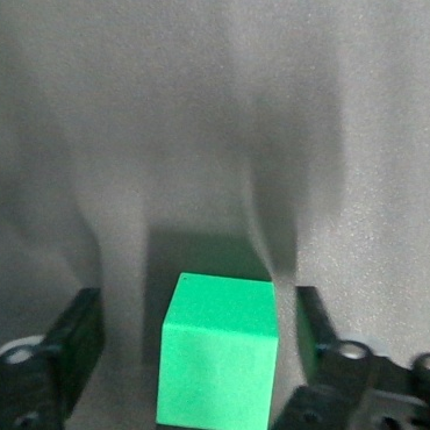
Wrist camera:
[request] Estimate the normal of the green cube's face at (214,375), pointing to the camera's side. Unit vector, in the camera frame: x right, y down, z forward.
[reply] x=-0.08, y=0.28, z=-0.96
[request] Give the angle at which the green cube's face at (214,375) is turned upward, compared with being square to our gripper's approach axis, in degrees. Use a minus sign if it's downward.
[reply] -4
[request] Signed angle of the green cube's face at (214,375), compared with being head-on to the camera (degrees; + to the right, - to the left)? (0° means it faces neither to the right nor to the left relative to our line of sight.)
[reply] -6
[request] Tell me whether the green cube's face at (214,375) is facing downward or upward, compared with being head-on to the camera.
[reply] Downward
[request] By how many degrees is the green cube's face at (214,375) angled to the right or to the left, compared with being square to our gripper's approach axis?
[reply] To the left by 3 degrees
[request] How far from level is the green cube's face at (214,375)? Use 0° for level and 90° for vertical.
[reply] 7 degrees
